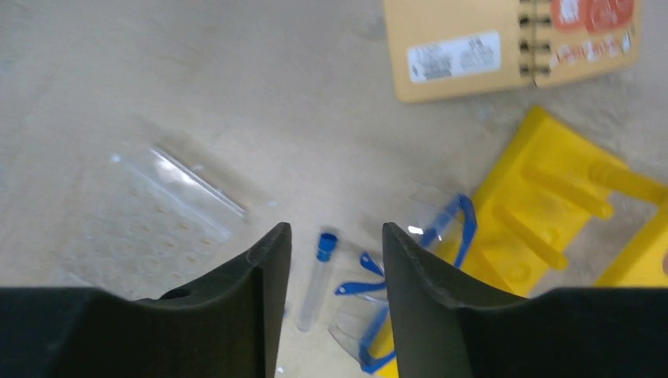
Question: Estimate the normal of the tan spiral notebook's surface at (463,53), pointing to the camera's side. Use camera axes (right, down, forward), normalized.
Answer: (-0.36, 0.39, -0.85)

